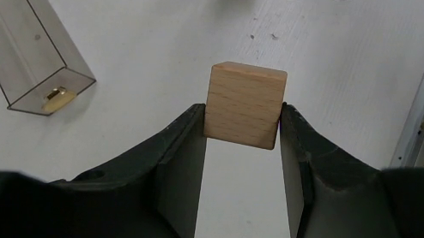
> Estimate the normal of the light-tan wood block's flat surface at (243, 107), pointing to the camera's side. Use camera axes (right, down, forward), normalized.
[-0.24, 0.23, -0.94]
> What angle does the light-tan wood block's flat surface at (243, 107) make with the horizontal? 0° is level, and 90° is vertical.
20 degrees
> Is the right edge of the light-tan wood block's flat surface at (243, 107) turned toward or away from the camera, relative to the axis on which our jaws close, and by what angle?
toward by 7 degrees
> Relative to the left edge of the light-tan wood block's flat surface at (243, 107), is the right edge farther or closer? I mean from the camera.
closer
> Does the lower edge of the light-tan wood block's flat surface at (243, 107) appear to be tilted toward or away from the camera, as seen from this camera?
away
